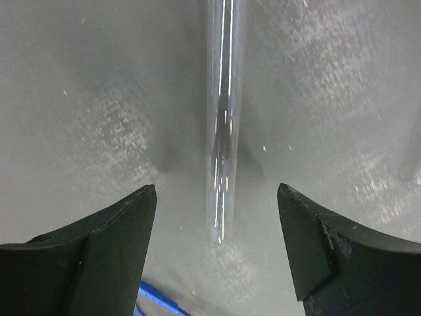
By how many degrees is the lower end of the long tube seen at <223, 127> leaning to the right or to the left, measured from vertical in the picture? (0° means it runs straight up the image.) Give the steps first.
Ends: lower <218, 242>; upper <229, 0>
Result: to the left by 3°
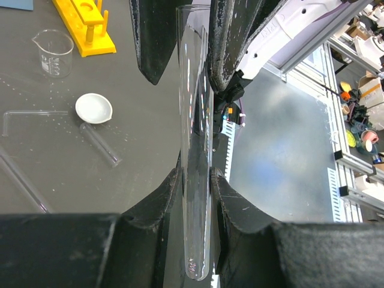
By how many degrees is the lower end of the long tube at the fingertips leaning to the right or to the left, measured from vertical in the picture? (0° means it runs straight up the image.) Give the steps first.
Ends: lower <198, 279>; upper <193, 5>
Result: to the right by 1°
